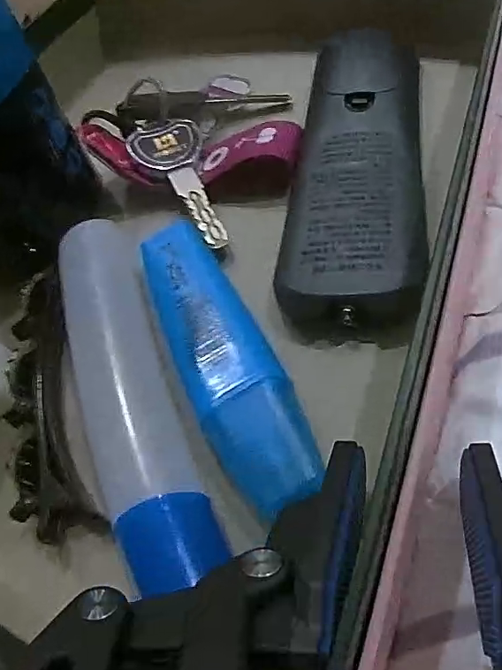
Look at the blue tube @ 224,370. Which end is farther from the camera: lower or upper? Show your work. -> Ends: upper 158,229; lower 300,507
Axis, lower to upper (right, down, forward): x=-0.41, y=-0.73, z=0.54
Result: The upper end.
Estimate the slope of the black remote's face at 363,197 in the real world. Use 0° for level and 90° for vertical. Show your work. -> Normal (right, down, forward): x=-0.25, y=-0.45, z=-0.86
Up: x=-0.31, y=-0.51, z=-0.80
Result: 6 degrees.
